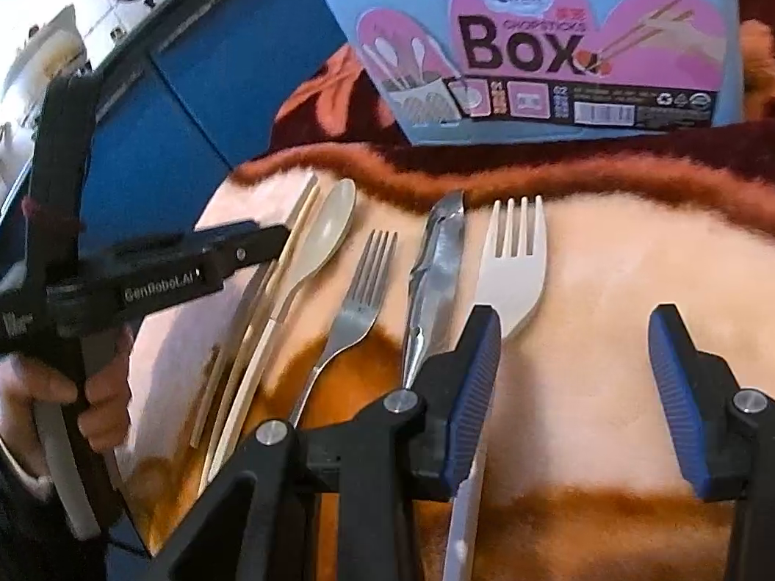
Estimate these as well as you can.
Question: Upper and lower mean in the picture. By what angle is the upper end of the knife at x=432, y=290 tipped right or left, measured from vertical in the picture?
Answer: 11 degrees right

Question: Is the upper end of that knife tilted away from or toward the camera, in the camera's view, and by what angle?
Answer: 33 degrees away

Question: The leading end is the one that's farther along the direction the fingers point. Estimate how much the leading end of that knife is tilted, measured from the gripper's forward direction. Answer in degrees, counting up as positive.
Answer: 30

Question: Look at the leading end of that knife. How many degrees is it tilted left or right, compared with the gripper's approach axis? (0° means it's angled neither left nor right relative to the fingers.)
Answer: 1 degree left

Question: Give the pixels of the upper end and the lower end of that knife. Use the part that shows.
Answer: x=454, y=192 and x=415, y=389

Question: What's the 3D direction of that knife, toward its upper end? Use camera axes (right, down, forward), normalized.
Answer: x=0.24, y=-0.83, z=0.50

